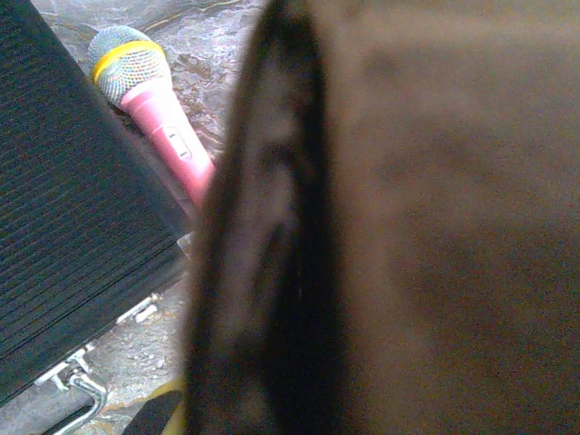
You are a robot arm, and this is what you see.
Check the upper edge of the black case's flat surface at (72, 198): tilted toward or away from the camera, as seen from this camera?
away
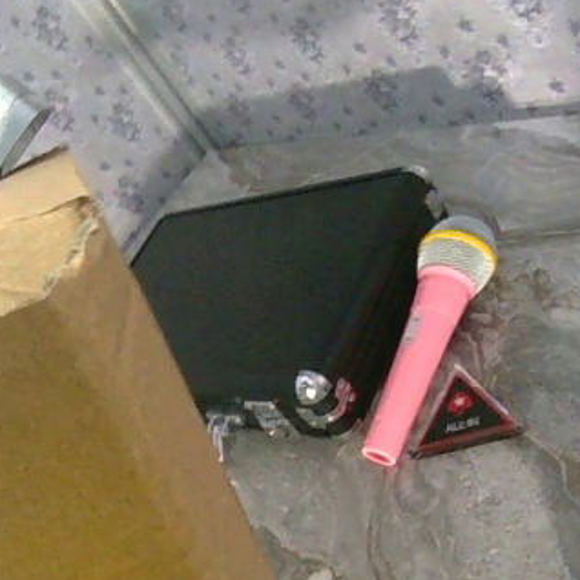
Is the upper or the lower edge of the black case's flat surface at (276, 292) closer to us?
lower
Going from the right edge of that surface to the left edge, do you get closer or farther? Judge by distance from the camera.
farther
